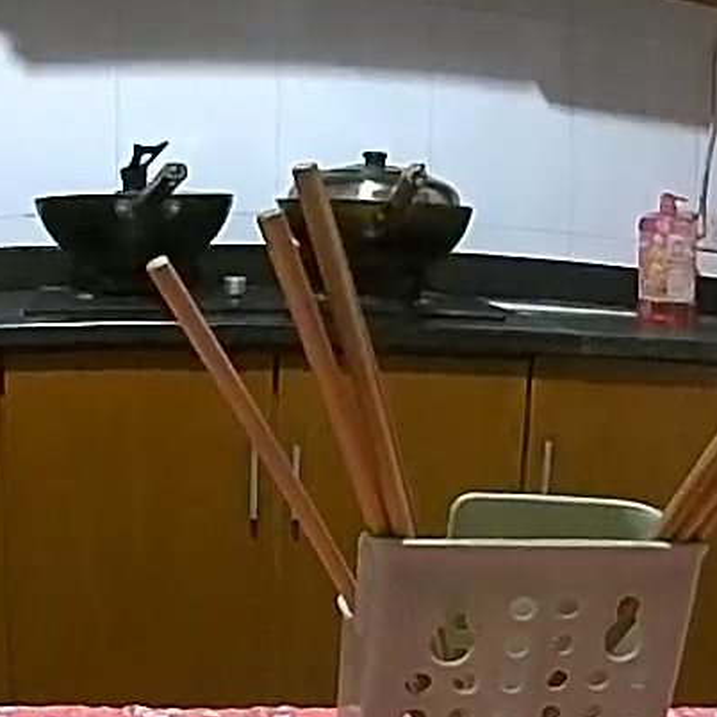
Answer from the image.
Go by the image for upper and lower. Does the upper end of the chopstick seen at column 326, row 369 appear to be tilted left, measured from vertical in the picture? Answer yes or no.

yes

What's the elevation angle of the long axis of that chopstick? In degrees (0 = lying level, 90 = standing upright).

62 deg

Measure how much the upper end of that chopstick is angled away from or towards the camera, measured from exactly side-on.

towards the camera by 25 deg

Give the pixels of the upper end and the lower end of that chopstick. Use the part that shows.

column 266, row 209 and column 382, row 530

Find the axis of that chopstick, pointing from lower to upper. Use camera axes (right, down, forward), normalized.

x=-0.29, y=-0.87, z=-0.41

